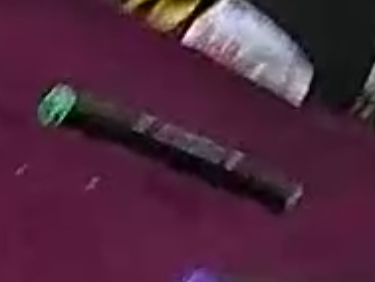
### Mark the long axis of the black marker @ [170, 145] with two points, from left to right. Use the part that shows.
[41, 97] and [298, 198]

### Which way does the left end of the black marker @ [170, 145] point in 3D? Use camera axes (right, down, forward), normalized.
[-0.73, -0.28, -0.62]

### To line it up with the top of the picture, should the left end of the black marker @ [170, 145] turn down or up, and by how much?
turn it down by 22 degrees

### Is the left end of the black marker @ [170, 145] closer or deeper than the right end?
closer

